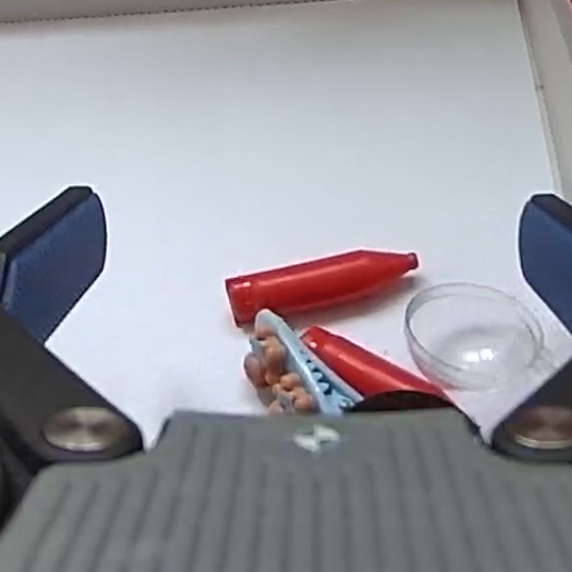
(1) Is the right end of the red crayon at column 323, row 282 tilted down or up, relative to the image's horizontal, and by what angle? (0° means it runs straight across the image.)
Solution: up by 12°
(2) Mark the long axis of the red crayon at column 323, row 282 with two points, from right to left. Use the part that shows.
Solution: column 417, row 260 and column 228, row 301
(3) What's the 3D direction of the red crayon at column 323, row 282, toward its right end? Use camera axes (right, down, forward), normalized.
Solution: x=0.98, y=-0.21, z=-0.01
